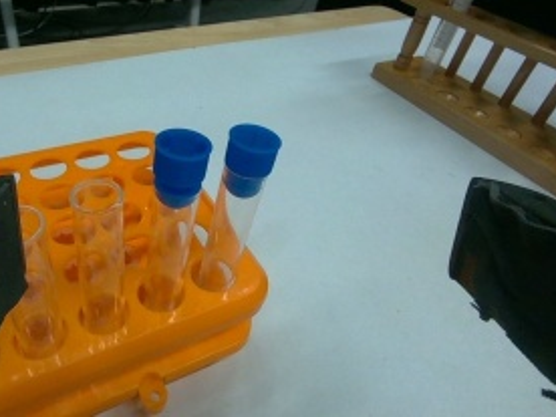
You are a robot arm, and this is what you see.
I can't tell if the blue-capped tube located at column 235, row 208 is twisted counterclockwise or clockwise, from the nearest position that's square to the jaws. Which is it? Clockwise.
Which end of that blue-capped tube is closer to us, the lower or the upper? Upper.
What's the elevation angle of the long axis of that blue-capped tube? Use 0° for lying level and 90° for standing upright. 87 degrees.
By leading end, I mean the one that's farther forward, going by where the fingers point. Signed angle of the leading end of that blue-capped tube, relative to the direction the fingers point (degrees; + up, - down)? -67
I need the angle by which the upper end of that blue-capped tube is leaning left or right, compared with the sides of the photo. 16 degrees right.
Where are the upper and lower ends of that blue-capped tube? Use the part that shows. column 259, row 125 and column 212, row 291
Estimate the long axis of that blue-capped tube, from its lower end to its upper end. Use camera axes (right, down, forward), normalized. x=0.26, y=-0.71, z=-0.66
